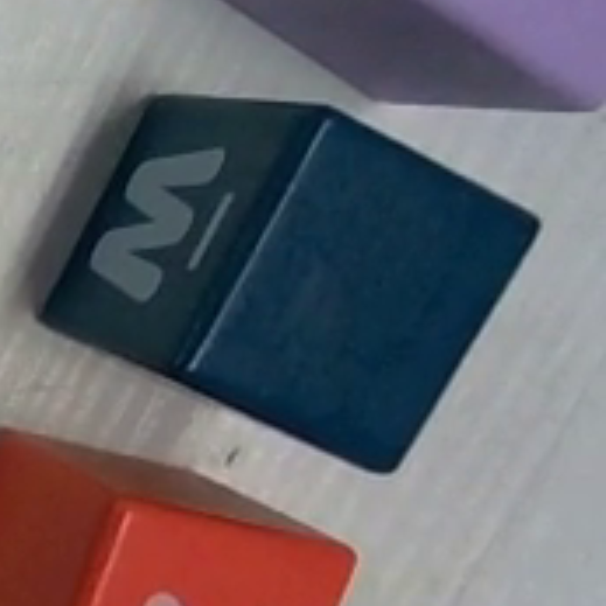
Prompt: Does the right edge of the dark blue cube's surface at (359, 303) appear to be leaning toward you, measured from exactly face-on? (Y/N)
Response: N

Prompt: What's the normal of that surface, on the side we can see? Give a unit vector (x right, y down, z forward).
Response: (0.57, 0.17, -0.80)

